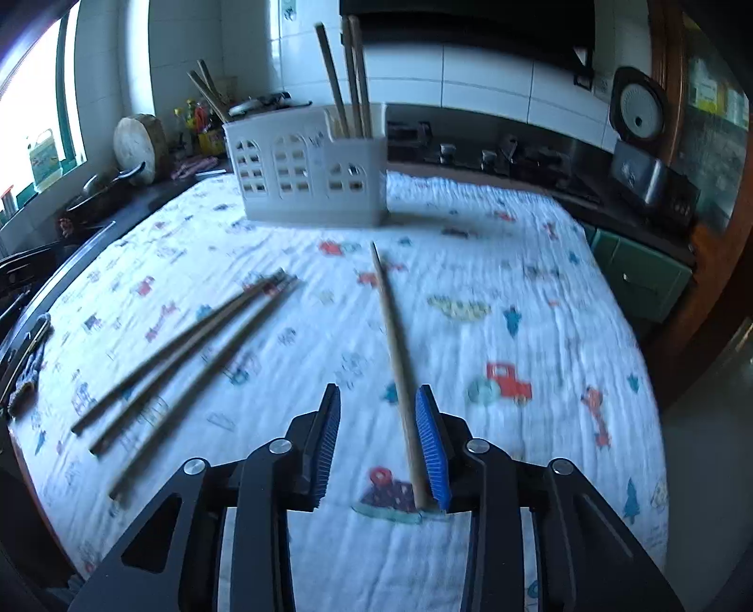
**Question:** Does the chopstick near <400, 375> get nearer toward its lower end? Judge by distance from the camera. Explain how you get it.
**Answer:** Ends: lower <423, 509>; upper <374, 241>
Axis, upper to lower (right, down, forward): (0.10, 0.69, -0.72)
Result: yes

